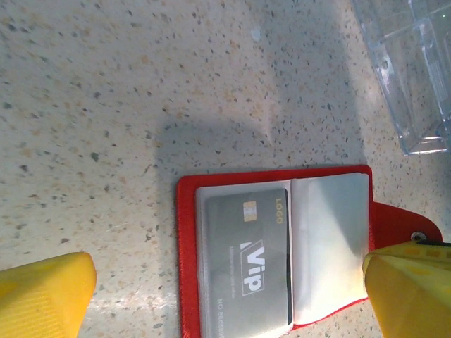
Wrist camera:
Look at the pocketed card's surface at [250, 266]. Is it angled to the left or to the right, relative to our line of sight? right
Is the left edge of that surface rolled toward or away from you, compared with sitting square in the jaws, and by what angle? 28 degrees toward
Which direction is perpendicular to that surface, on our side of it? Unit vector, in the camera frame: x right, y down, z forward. [0.46, 0.01, -0.89]
